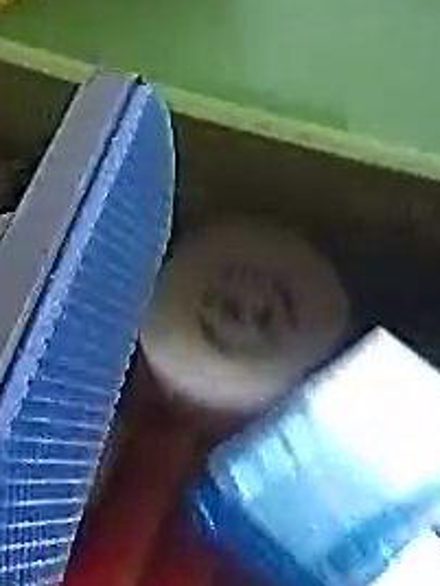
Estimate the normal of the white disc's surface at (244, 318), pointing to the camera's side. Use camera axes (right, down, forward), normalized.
x=-0.17, y=-0.45, z=-0.88
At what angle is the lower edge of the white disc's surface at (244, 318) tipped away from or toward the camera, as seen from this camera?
26° toward the camera
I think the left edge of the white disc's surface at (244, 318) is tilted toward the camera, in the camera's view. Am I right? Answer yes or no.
no
